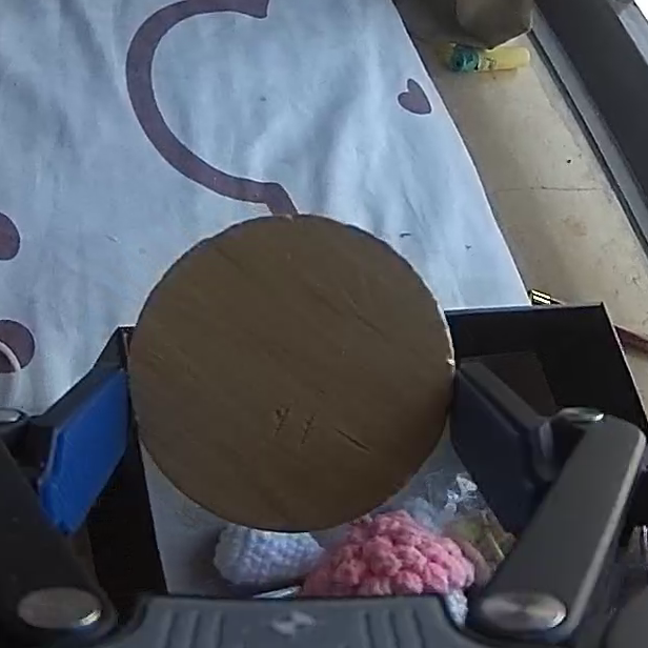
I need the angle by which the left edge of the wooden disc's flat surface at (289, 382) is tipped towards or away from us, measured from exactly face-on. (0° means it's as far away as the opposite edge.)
away by 2 deg
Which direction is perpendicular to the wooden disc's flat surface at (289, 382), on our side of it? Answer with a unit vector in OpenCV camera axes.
(0.00, -0.18, -0.98)
